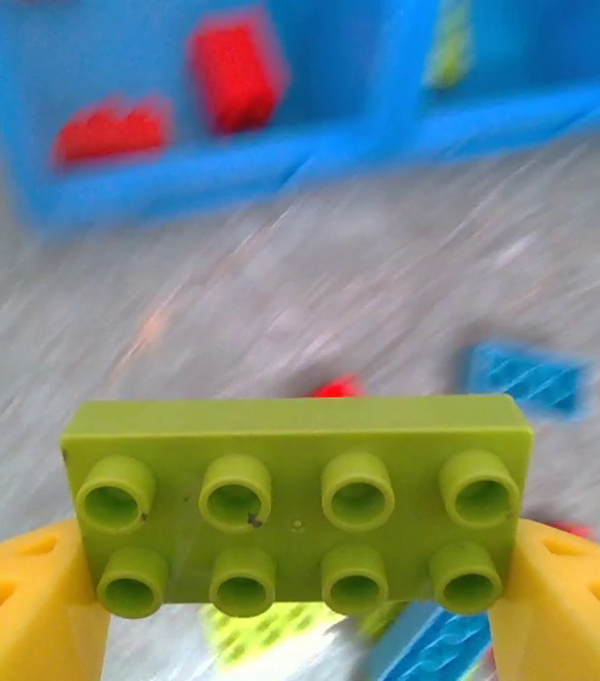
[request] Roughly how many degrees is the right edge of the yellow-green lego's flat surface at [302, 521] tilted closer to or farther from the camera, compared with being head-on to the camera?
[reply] 0 degrees
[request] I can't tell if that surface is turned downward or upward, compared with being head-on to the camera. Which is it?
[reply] downward
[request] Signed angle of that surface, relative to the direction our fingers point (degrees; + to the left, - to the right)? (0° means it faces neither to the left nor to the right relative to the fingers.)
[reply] 0
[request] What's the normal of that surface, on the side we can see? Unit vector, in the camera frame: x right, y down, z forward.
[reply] [-0.01, 0.33, -0.94]
